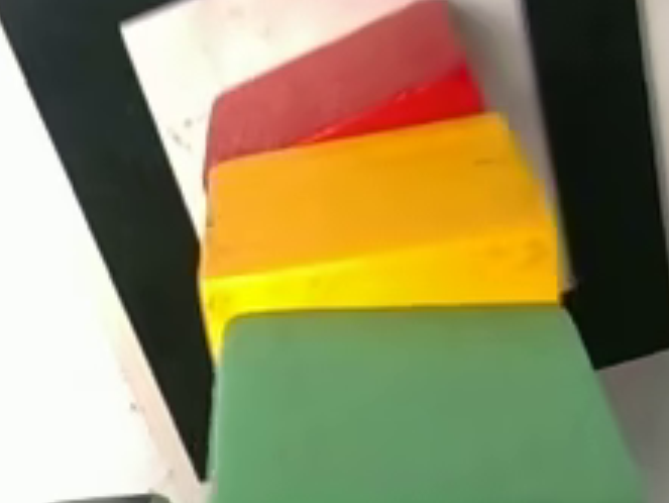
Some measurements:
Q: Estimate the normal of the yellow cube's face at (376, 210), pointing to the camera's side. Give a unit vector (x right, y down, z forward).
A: x=-0.14, y=-0.90, z=-0.42
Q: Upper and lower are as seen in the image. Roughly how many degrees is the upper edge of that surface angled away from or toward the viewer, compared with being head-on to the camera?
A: away by 66°
